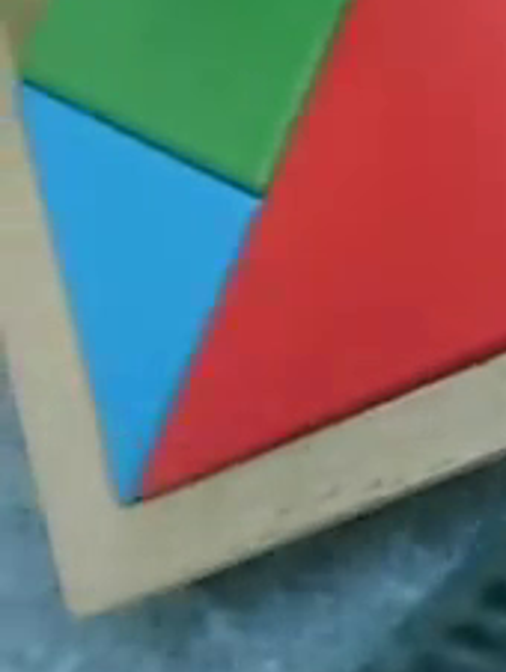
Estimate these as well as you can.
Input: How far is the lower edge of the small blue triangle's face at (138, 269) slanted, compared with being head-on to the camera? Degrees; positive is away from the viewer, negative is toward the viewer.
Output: 1
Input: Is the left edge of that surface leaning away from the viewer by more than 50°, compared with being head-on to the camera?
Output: No.
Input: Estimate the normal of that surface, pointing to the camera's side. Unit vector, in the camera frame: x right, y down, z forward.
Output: [-0.61, 0.06, -0.79]
